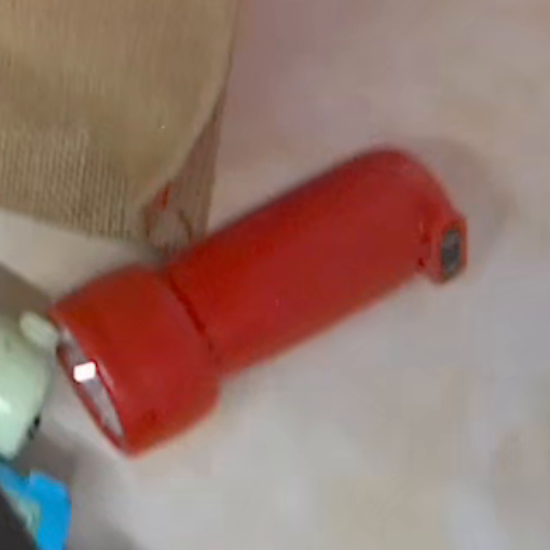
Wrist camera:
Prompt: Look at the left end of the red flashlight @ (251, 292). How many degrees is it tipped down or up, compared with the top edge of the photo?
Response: Down by 29°

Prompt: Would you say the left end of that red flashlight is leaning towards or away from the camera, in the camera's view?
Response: Towards the camera

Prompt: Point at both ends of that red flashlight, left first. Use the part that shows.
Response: (74, 390) and (441, 187)

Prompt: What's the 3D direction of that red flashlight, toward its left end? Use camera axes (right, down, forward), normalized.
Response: (-0.78, 0.47, -0.40)

